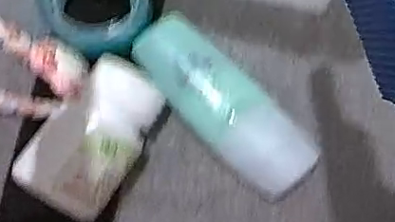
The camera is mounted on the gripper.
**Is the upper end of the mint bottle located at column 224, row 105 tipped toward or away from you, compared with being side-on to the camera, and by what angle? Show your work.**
Ends: upper column 153, row 22; lower column 298, row 184
Axis, lower to upper (right, down, forward): [-0.62, -0.78, 0.11]
Result: 6° away

